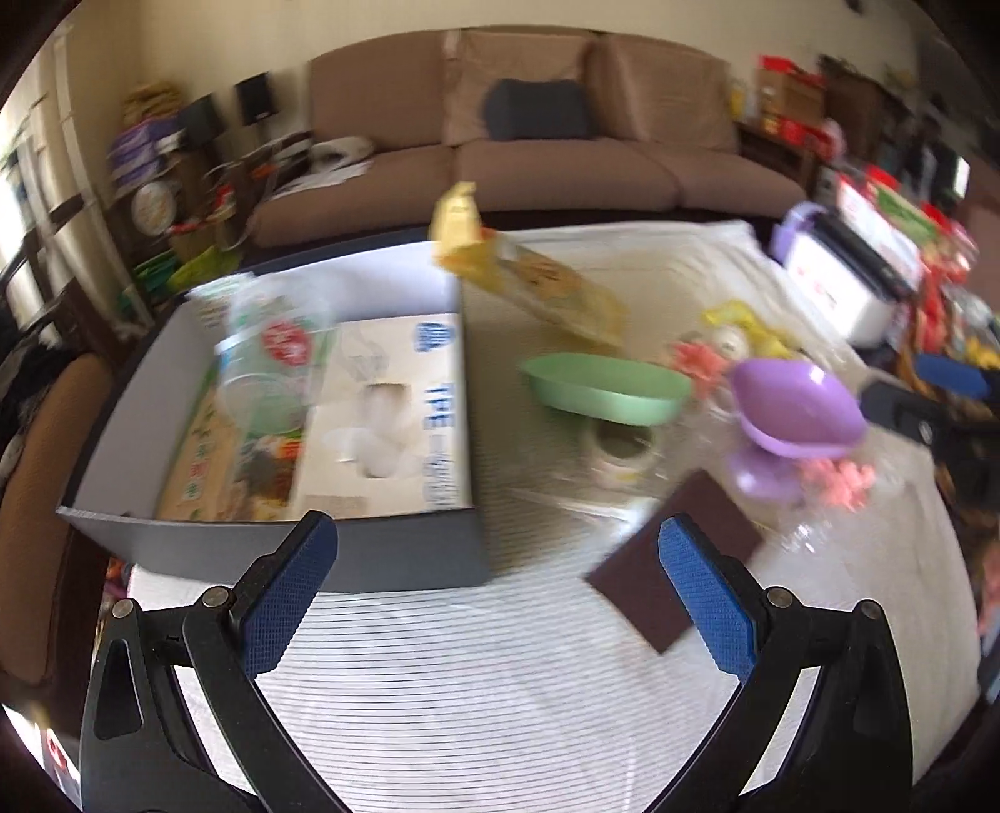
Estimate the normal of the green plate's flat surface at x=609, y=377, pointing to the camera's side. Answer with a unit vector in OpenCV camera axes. (0.02, -0.93, -0.37)
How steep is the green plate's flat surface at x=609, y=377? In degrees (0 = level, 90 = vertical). 29°
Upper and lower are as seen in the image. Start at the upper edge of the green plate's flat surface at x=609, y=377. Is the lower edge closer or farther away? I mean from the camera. Closer
